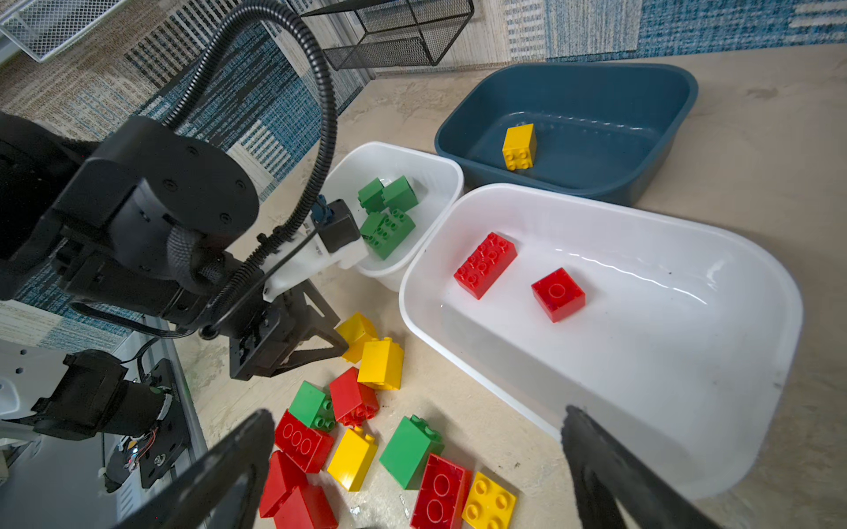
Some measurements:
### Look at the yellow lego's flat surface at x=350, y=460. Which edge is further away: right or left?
Left.

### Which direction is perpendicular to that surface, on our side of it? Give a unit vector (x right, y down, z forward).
(-0.39, -0.52, -0.76)

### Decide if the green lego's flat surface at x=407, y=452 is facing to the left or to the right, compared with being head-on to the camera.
Left.

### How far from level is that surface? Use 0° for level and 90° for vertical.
1°.

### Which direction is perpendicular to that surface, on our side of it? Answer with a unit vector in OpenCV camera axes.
(-0.42, -0.53, -0.73)

